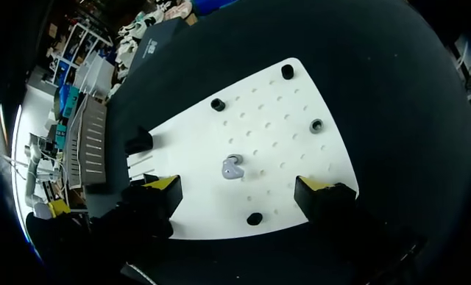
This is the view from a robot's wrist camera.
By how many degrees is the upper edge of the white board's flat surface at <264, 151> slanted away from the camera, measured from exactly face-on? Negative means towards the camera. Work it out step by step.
Normal (right, down, forward): (-0.37, -0.11, -0.92)
Result: 3
